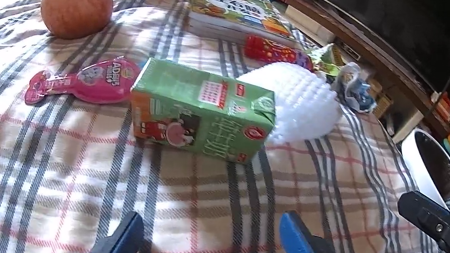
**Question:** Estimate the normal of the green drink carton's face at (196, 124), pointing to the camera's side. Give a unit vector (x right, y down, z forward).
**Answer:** (-0.10, 0.73, -0.67)

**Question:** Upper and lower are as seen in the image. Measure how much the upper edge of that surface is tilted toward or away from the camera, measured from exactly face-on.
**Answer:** 48 degrees toward

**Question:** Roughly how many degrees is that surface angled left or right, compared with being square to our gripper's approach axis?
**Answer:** 11 degrees left

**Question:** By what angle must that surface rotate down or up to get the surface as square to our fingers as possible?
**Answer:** turn it 39 degrees up

